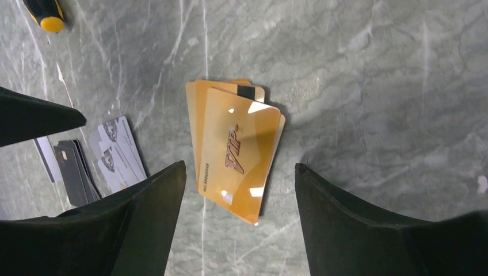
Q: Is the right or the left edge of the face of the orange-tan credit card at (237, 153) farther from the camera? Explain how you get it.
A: Normal (right, down, forward): (-0.54, 0.25, -0.80)
Result: left
